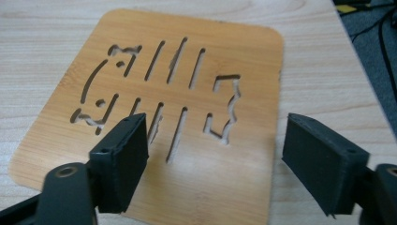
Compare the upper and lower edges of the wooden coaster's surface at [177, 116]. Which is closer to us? lower
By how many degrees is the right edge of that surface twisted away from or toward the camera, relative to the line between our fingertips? toward by 3°
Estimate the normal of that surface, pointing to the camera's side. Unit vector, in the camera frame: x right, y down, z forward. x=-0.05, y=-0.43, z=-0.90
